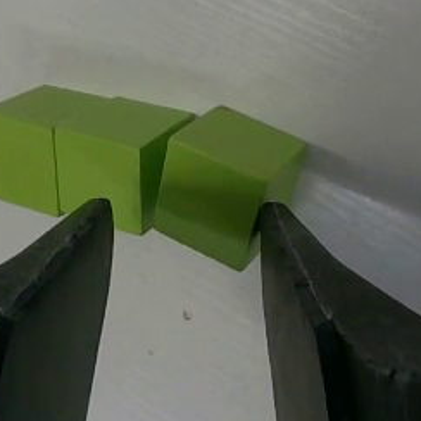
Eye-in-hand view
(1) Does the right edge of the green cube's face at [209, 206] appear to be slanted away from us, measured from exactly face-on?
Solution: Nope
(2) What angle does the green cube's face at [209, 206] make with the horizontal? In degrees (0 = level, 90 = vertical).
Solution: 3 deg
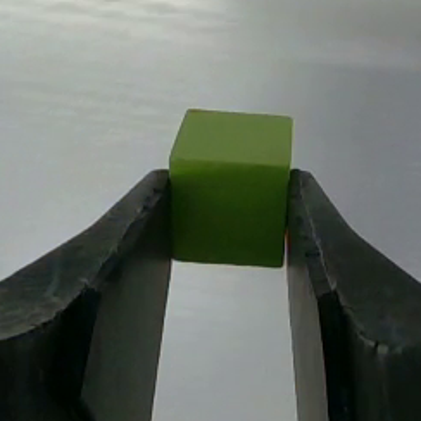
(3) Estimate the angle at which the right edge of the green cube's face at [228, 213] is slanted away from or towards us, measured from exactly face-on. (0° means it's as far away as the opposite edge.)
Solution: Towards by 6 deg
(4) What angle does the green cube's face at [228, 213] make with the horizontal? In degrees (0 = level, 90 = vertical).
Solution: 9 deg
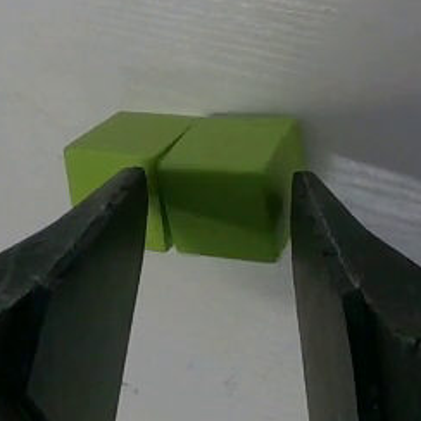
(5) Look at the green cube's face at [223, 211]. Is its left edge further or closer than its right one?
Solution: Further
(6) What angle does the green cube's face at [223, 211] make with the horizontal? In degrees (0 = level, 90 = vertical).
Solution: 5 deg
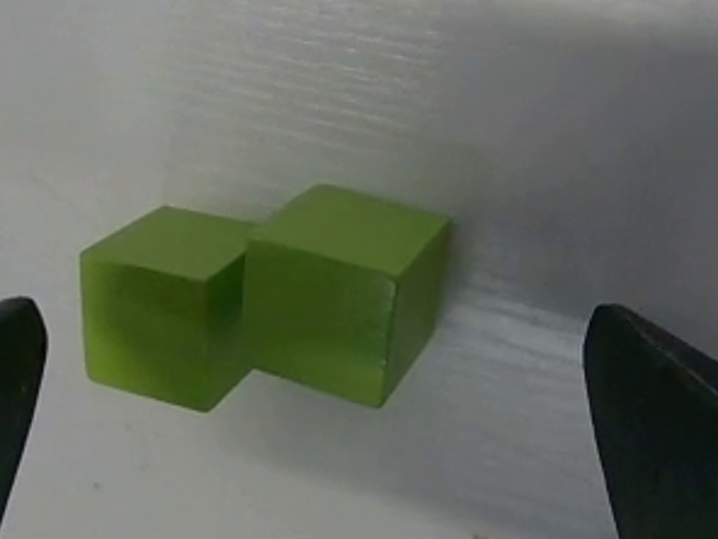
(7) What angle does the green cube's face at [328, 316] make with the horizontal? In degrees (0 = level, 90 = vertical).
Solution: 0 deg
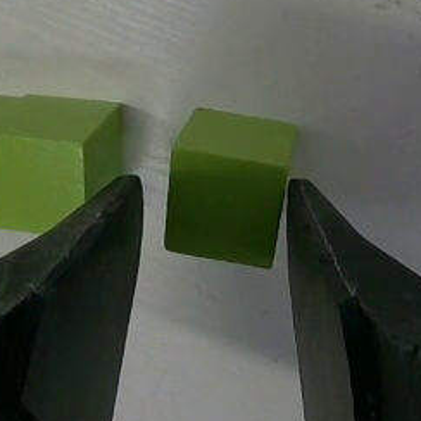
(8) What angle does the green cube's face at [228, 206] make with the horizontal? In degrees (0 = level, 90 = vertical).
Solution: 4 deg
